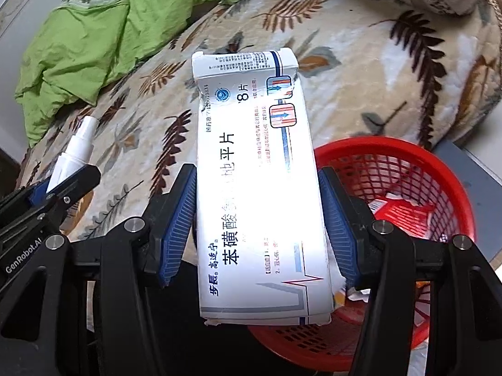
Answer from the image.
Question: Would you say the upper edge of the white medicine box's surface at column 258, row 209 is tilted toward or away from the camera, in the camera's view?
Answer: Away from the camera.

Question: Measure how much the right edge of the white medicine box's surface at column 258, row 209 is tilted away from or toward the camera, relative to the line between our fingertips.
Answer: Toward the camera by 6°.

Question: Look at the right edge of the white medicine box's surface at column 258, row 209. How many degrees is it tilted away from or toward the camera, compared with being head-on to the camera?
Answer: Toward the camera by 5°.

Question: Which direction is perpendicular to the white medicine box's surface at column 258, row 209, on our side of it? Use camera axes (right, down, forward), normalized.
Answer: (-0.12, -0.22, -0.97)

